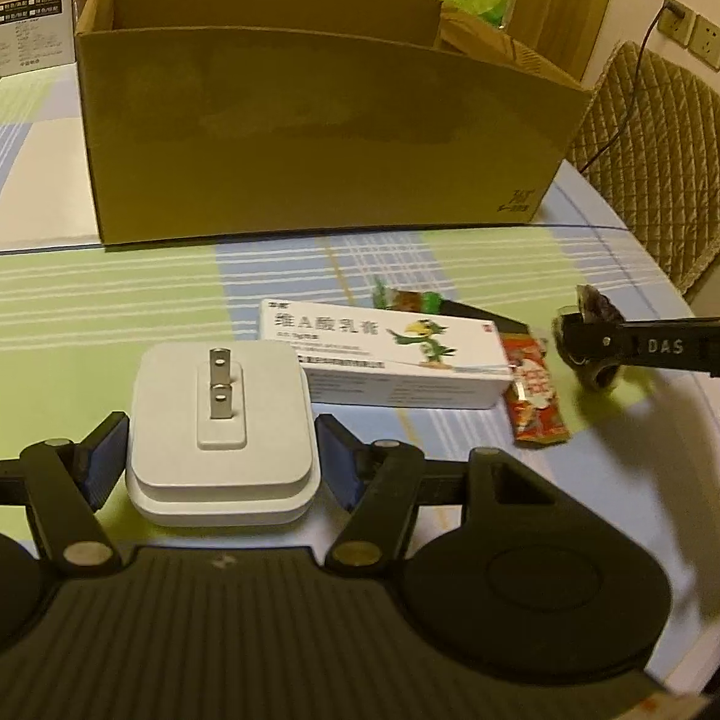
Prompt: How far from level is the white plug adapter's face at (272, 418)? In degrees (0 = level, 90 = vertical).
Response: 6 degrees

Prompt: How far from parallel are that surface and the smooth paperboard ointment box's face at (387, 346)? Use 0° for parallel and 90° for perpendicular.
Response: 5 degrees

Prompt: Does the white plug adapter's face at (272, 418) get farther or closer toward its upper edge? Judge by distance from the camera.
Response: Farther

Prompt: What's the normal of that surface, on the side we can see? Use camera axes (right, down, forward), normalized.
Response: x=0.21, y=-0.60, z=-0.78

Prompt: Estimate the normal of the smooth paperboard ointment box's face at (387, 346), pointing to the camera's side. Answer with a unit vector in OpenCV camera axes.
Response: x=0.29, y=-0.57, z=-0.77

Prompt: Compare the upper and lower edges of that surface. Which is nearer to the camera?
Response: Lower

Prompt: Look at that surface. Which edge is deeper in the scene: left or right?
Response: Right

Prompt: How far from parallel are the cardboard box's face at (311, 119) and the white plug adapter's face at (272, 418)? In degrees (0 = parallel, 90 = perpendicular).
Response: 85 degrees

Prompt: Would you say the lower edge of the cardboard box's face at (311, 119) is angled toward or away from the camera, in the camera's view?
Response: Away

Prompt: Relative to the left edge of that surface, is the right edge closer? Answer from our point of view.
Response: No

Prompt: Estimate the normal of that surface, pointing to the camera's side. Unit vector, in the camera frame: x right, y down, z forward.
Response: x=0.34, y=0.83, z=-0.44

